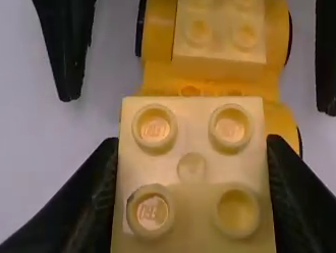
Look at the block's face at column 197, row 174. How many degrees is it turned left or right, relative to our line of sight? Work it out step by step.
Normal (right, down, forward): x=0.01, y=-0.18, z=-0.98
Result: Right by 4°
